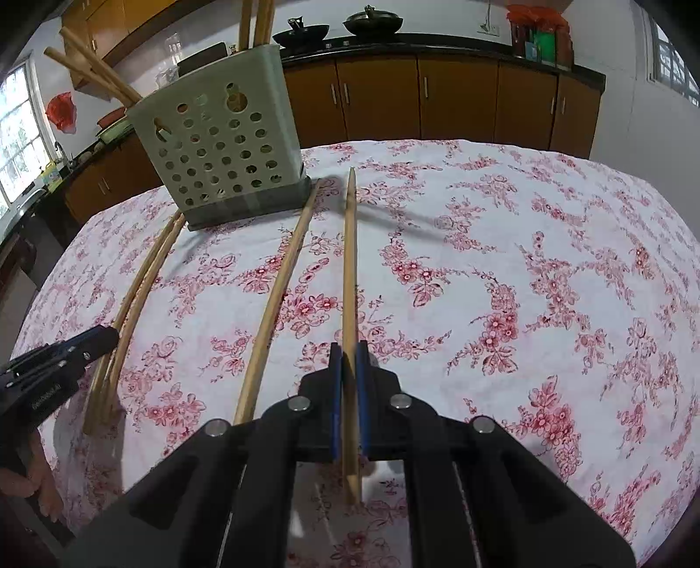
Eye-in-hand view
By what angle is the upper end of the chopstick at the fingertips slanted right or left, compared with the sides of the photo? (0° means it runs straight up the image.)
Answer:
0°
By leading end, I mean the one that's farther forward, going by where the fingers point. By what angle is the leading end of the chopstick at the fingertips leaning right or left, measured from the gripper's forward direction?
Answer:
0°
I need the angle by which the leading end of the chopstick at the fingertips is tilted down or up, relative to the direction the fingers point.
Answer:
35° up
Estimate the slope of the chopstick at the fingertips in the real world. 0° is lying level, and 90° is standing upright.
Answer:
0°
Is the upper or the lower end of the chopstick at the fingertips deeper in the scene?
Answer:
the upper end
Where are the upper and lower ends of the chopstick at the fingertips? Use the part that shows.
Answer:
(350, 168) and (349, 504)
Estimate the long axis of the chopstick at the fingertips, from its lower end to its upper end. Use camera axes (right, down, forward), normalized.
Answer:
x=0.00, y=-0.76, z=0.65
